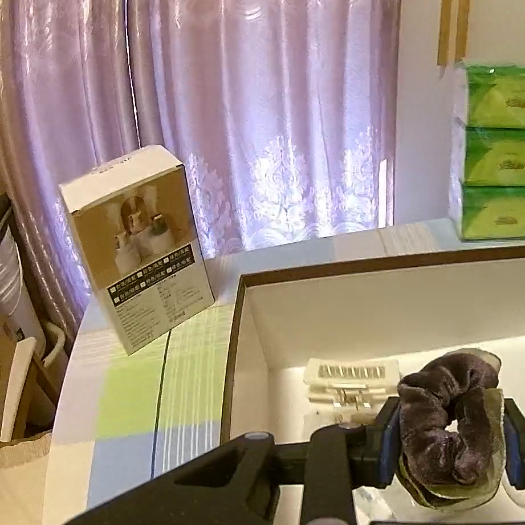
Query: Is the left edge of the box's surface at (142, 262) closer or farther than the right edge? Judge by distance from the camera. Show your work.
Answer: Normal (right, down, forward): (0.57, 0.40, -0.72)
Result: Closer.
